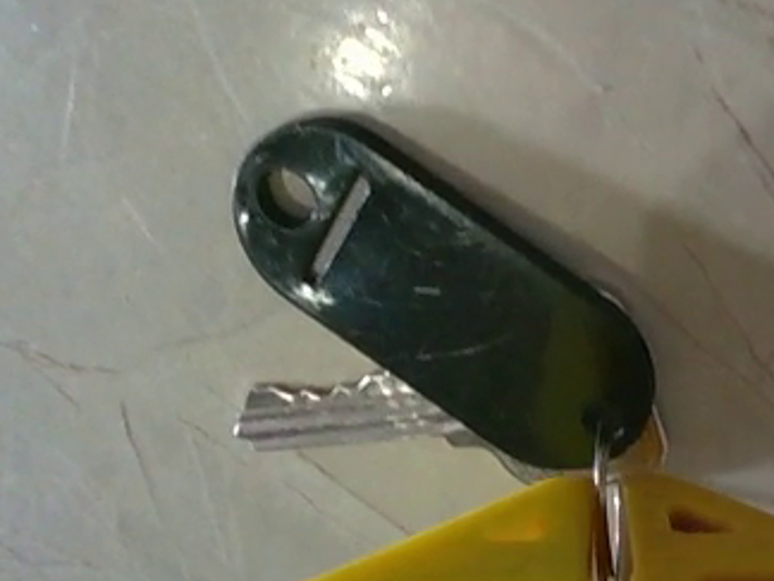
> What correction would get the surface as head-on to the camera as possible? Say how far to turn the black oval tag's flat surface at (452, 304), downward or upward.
Turn it up by 32 degrees.
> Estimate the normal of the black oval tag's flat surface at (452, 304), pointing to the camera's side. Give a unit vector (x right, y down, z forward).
(-0.41, 0.48, -0.77)
